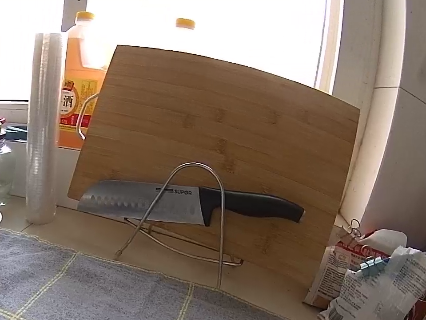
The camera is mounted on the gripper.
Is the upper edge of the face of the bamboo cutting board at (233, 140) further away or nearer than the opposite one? further away
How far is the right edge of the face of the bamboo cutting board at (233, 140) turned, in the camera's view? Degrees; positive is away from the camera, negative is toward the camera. -2
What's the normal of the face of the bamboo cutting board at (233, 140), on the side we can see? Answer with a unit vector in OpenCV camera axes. x=-0.09, y=-0.23, z=-0.97
